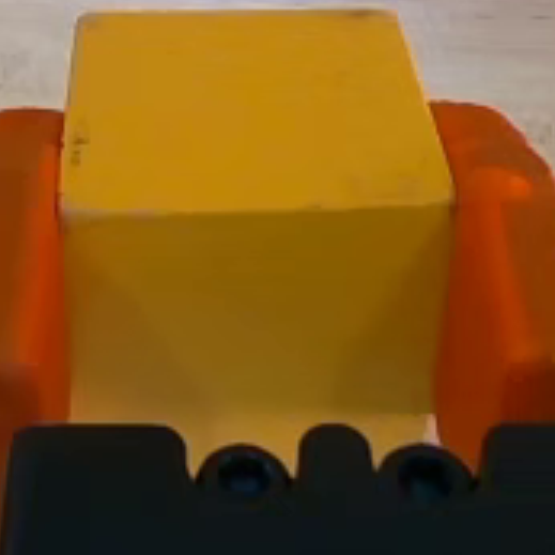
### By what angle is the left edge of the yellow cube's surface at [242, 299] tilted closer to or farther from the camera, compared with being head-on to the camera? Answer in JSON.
{"direction": "closer", "degrees": 1}

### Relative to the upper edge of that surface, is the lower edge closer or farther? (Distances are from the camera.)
Farther

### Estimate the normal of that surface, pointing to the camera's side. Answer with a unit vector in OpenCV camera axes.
[0.04, 0.63, -0.77]

